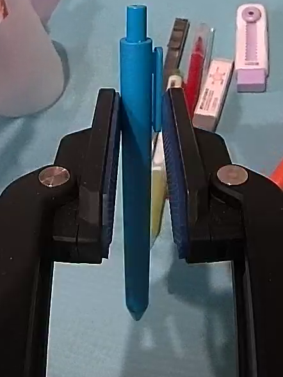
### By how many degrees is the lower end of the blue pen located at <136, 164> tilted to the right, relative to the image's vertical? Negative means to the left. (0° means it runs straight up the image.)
0

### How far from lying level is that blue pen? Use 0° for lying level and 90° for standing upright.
53°.

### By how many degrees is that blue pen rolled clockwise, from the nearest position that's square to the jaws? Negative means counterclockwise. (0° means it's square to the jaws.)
0

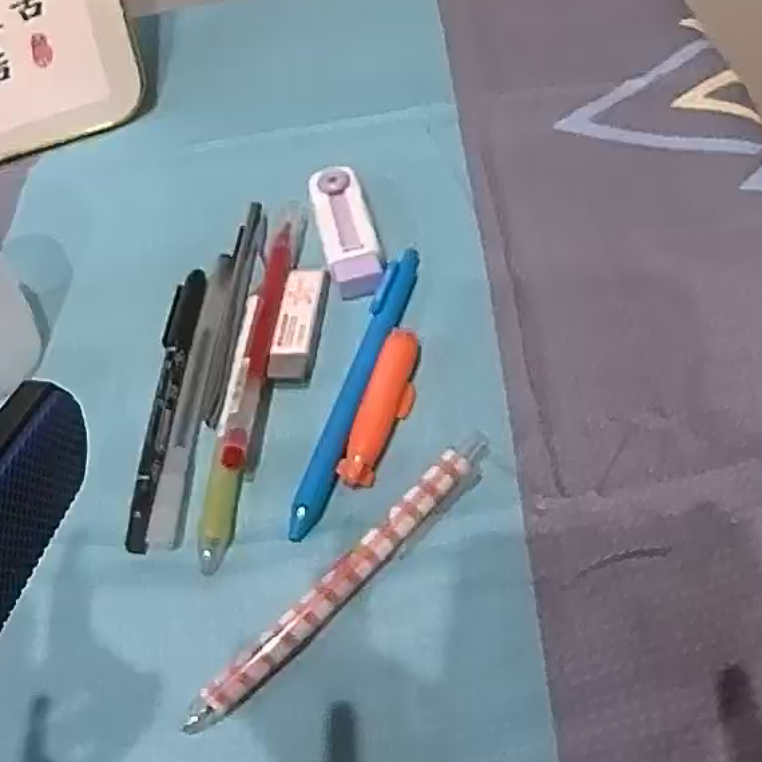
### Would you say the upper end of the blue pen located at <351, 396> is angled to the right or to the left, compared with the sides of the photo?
Right.

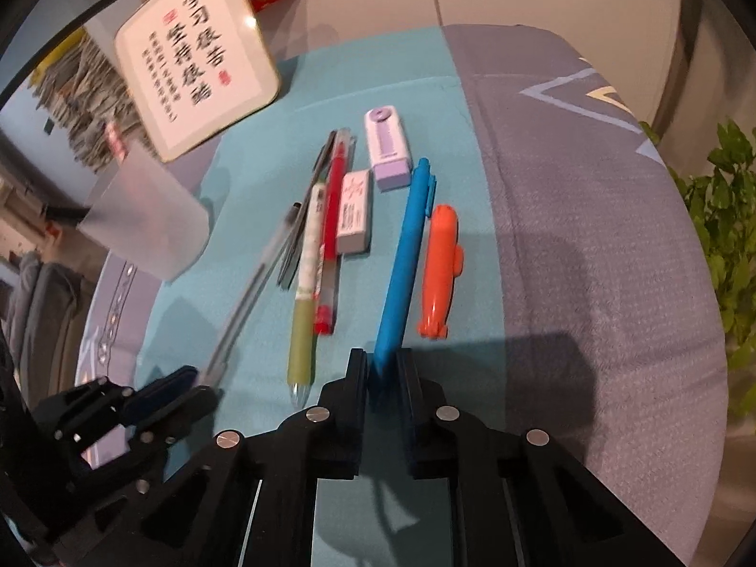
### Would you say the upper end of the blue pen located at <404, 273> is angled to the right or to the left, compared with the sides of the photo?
Right.

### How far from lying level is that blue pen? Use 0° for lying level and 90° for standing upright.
1°.

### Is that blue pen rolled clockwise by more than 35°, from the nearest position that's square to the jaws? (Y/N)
N

